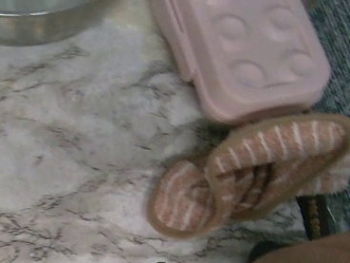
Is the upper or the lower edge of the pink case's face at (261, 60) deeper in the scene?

Upper.

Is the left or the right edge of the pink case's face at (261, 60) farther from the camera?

Right.

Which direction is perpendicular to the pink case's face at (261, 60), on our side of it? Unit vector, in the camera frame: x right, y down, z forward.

[0.29, -0.45, -0.85]

